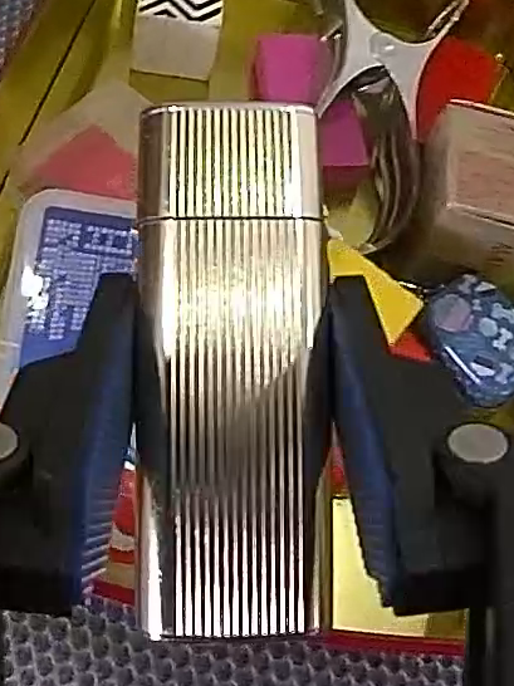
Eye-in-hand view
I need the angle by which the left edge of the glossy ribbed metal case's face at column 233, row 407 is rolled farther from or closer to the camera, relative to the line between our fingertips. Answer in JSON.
{"direction": "closer", "degrees": 2}

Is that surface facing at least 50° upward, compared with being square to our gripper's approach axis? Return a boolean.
false

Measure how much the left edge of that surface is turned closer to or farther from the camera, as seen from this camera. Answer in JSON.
{"direction": "closer", "degrees": 3}

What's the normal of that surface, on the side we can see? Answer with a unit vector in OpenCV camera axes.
(0.09, -0.06, -0.99)

